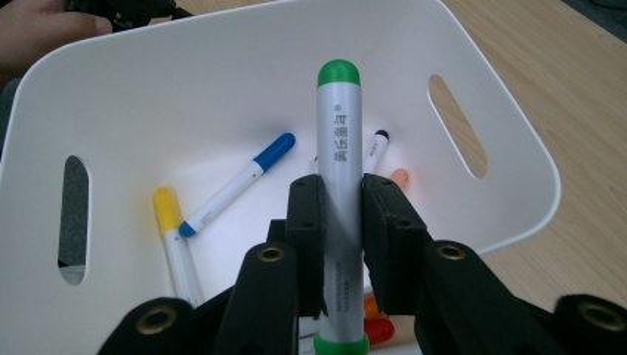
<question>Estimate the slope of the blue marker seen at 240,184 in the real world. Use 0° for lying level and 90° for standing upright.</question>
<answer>5°.</answer>
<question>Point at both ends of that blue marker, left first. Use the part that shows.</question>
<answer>182,235 and 294,136</answer>
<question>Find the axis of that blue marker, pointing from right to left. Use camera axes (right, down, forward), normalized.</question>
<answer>(-0.70, 0.67, -0.24)</answer>
